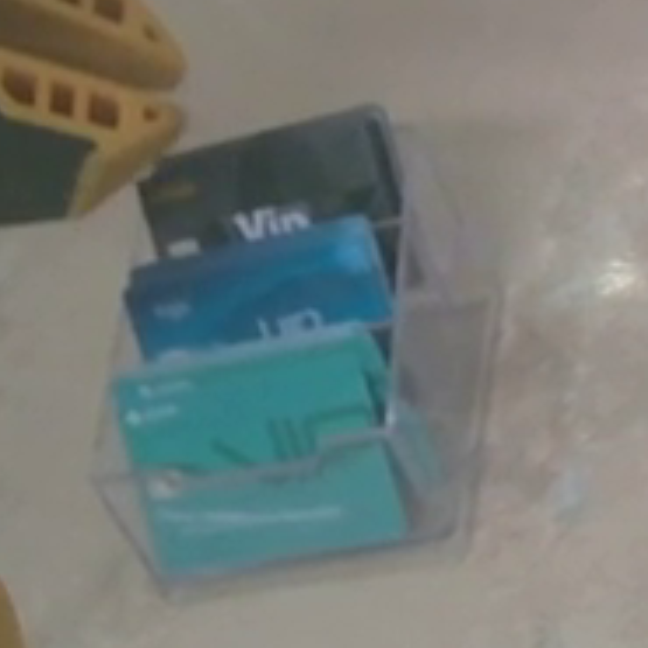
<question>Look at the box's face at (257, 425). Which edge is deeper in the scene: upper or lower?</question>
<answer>the lower edge</answer>
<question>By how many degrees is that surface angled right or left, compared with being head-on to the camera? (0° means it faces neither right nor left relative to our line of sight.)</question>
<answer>31 degrees left</answer>
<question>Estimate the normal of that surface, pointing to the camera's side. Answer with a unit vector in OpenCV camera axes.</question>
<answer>[-0.46, 0.20, -0.87]</answer>
